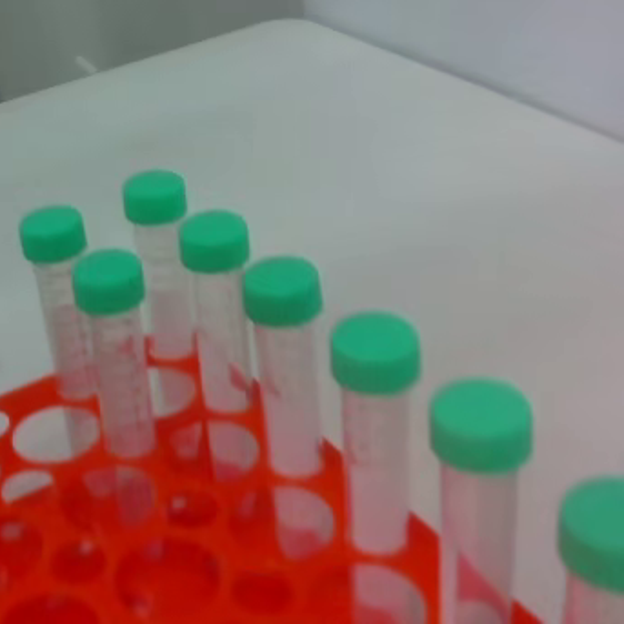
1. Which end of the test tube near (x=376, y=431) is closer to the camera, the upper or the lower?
upper
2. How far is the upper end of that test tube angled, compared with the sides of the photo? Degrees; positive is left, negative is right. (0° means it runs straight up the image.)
0
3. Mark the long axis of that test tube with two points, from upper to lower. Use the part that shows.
(x=376, y=313) and (x=376, y=554)
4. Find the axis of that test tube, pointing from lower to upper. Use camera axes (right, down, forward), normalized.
[-0.01, -0.77, -0.63]
